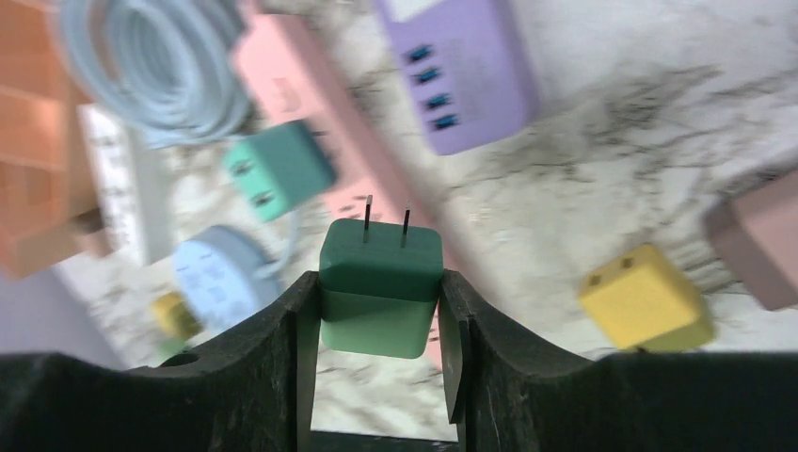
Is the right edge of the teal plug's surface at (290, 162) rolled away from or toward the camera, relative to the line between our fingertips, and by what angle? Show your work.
Normal (right, down, forward): [0.67, -0.31, -0.67]
Line between the fingertips: [1.00, -0.01, 0.00]
Result: Away from the camera by 42°
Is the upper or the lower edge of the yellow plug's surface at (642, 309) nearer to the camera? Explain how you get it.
Normal (right, down, forward): [-0.54, 0.36, -0.76]
Result: The upper edge
